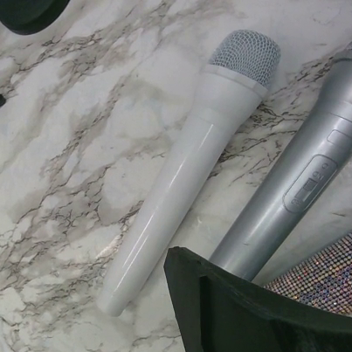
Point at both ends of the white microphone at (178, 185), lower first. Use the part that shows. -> (106, 313) and (261, 33)
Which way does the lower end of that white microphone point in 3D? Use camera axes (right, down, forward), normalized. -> x=-0.46, y=0.88, z=0.13
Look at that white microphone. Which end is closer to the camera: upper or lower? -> upper
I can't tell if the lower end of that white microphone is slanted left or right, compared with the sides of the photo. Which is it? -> left
